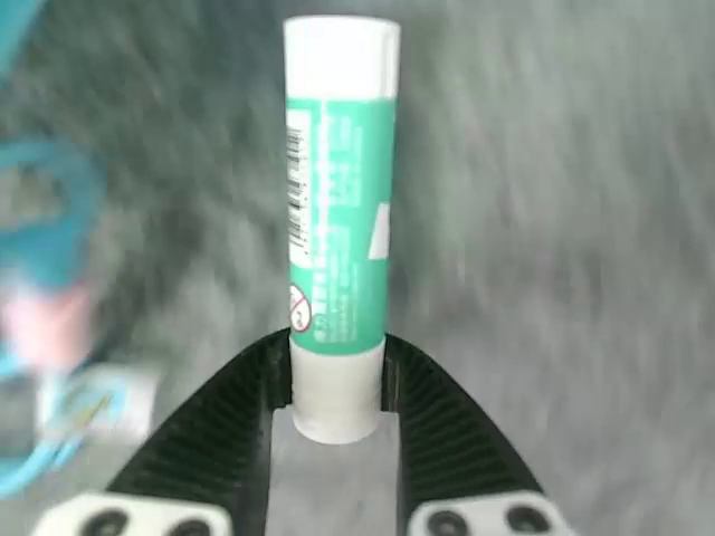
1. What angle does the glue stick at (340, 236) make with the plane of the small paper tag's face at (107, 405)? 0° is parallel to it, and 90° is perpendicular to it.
5°
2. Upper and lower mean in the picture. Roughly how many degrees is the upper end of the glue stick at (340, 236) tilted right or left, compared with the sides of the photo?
right by 1°
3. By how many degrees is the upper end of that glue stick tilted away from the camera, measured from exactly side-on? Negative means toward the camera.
-25
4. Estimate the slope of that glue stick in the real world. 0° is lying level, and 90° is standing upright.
5°
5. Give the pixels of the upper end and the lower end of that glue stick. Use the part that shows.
(343, 16) and (336, 443)
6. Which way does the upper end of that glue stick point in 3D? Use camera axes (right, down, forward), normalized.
x=0.03, y=-0.91, z=-0.41
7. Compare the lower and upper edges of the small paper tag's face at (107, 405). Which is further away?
the lower edge
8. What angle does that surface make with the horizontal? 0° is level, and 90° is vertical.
2°
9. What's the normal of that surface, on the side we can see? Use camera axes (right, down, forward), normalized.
x=-0.01, y=0.49, z=-0.87
